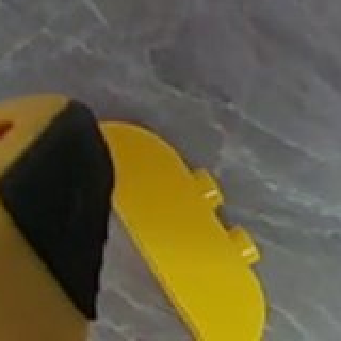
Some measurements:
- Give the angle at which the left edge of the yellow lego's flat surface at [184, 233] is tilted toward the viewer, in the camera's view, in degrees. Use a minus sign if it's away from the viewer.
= 3
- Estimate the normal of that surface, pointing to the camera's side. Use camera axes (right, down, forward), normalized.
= [0.04, -0.15, -0.99]
